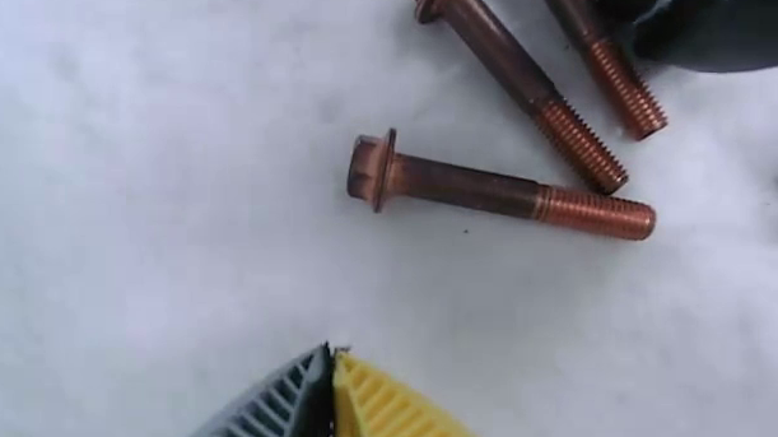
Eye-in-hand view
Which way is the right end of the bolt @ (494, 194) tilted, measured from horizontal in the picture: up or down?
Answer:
down
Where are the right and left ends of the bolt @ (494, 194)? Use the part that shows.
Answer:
(654, 226) and (349, 165)
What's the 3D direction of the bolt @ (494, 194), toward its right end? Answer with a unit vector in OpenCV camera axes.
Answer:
[0.98, 0.20, -0.01]
